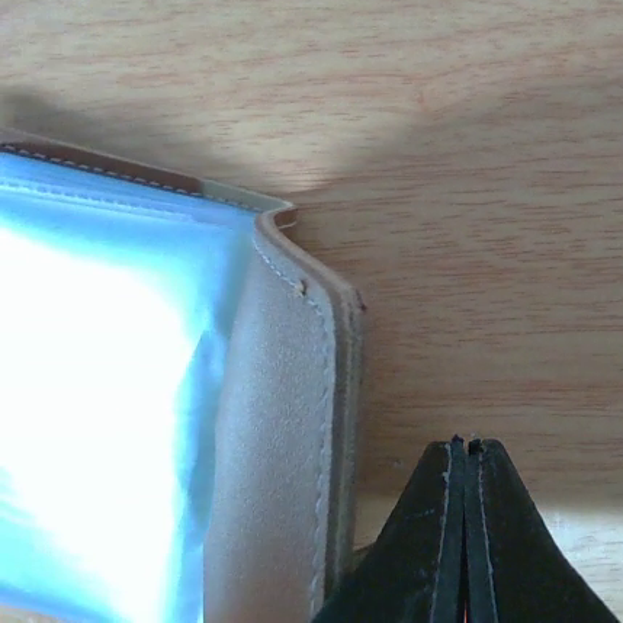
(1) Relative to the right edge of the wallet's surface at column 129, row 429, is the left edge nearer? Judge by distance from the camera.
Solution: No.
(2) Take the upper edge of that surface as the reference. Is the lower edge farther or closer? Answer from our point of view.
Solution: Farther.
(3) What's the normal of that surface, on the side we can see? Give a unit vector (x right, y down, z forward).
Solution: (-0.29, 0.25, -0.93)
